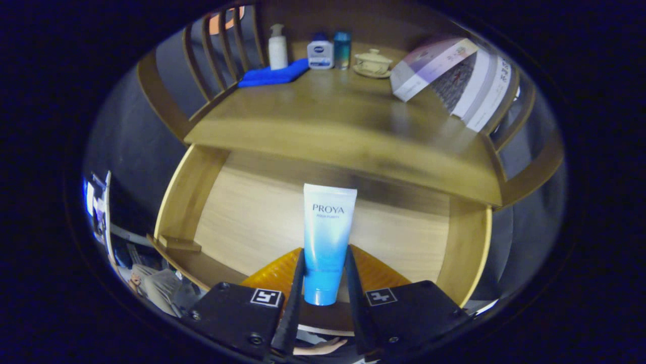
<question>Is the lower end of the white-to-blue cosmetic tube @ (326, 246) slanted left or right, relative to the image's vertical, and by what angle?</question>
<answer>Left by 6°</answer>
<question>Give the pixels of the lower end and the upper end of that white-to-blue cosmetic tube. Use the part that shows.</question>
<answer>(320, 305) and (331, 185)</answer>
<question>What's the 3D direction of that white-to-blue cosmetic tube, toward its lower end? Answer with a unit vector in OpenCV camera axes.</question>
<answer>x=-0.08, y=0.99, z=-0.14</answer>
